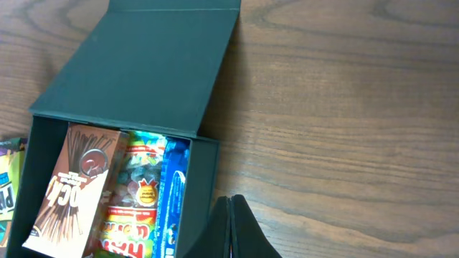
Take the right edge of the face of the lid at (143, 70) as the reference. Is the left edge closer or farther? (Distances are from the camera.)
farther
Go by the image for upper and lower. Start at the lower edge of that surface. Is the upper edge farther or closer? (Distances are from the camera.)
farther
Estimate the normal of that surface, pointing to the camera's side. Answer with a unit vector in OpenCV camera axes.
x=-0.14, y=-0.51, z=-0.85
